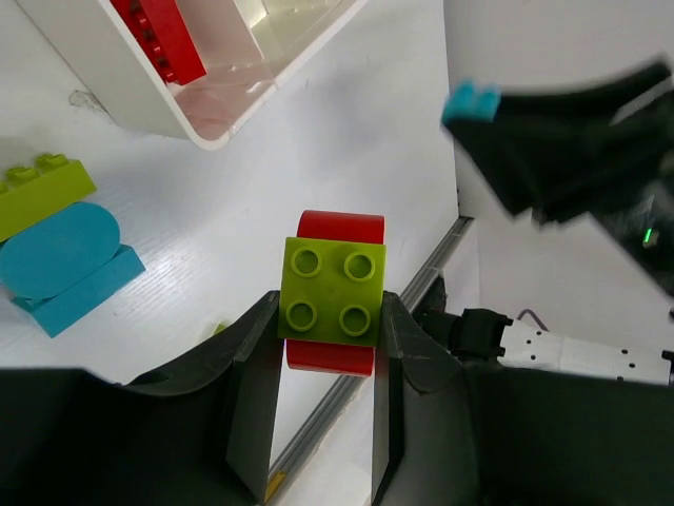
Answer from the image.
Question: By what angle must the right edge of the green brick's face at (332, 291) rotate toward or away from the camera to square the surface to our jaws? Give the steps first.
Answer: Normal (right, down, forward): [-0.04, -0.09, -0.99]
Line between the fingertips: [1.00, 0.01, -0.01]
Result: turn it 2 degrees away from the camera

